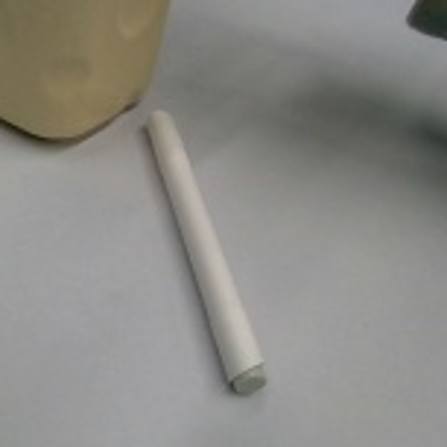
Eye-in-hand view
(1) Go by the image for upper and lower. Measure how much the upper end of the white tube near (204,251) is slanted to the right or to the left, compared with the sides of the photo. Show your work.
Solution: Ends: upper (157,112); lower (251,392)
Result: 19° left
